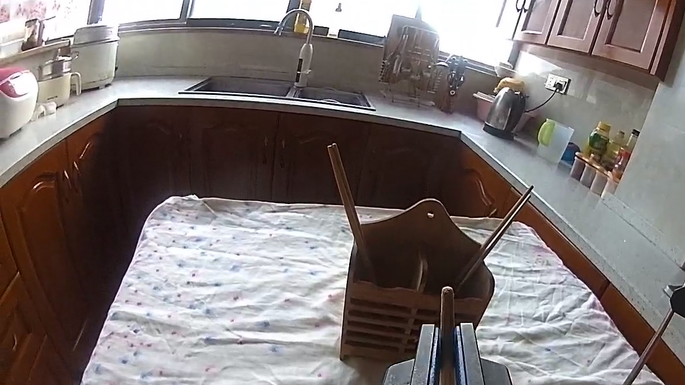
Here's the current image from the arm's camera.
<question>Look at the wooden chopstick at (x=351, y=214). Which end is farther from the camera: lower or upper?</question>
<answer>lower</answer>
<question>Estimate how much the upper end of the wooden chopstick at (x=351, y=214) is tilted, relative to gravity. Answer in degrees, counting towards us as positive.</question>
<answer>-7</answer>
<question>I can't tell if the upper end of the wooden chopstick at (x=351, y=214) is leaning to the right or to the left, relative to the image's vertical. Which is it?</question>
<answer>left</answer>
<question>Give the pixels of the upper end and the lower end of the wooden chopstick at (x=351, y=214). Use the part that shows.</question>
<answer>(x=331, y=143) and (x=374, y=284)</answer>
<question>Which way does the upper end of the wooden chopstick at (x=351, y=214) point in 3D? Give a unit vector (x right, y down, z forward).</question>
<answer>[-0.29, -0.92, -0.26]</answer>
